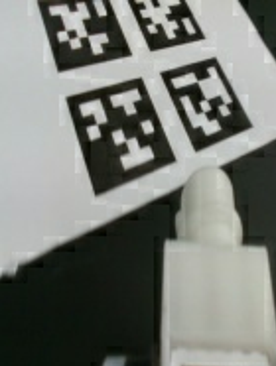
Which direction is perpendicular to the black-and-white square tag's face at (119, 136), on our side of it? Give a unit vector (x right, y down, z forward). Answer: (0.08, -0.70, -0.71)
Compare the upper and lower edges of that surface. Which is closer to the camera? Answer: the lower edge
